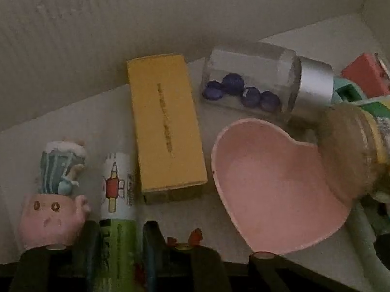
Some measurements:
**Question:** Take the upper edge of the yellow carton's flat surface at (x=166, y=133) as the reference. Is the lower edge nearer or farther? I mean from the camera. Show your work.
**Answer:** Normal (right, down, forward): (0.13, -0.35, -0.93)
Result: nearer

